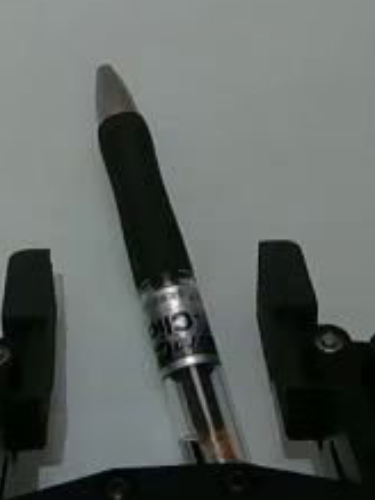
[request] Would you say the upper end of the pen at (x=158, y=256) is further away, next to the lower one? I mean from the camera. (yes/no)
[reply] Yes
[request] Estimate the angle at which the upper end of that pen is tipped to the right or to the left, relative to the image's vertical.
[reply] Left by 16 degrees
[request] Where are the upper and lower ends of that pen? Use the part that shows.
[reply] (x=103, y=65) and (x=219, y=467)
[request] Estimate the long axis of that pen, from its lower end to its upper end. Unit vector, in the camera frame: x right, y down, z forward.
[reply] x=-0.27, y=-0.85, z=0.45
